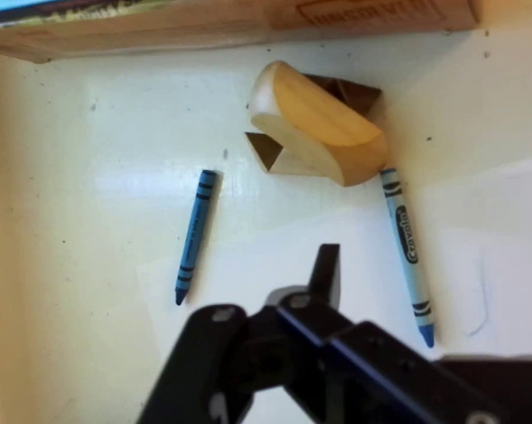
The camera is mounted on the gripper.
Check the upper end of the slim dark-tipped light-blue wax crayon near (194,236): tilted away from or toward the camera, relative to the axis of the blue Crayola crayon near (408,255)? toward
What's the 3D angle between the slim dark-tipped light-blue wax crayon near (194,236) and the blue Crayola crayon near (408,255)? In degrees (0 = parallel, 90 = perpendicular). 32 degrees
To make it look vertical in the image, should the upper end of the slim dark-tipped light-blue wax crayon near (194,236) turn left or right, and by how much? turn it left by 13 degrees
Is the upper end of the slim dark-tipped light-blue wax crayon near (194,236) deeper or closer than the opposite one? closer
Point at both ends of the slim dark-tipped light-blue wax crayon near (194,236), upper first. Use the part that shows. (209,170) and (178,304)
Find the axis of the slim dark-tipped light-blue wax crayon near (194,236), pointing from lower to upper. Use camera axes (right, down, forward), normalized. [0.24, -0.95, -0.22]
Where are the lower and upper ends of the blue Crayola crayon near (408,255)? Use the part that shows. (431,347) and (387,168)
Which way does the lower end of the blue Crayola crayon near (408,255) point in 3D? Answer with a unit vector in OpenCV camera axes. [0.23, 0.97, -0.06]
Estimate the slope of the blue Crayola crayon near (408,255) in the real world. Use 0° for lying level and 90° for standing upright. 0 degrees
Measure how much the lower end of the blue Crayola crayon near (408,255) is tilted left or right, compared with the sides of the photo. right by 14 degrees
